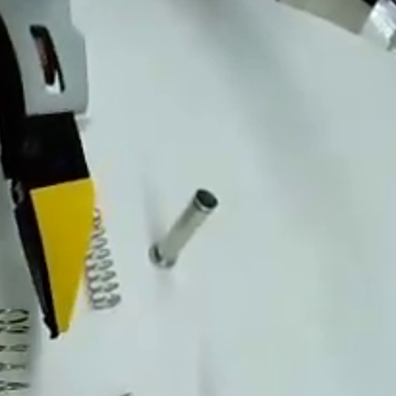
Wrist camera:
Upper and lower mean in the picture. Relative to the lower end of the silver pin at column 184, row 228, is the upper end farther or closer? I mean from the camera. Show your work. Ends: upper column 211, row 192; lower column 155, row 264
Axis, lower to upper (right, down, forward): x=0.41, y=-0.53, z=-0.74
Result: closer
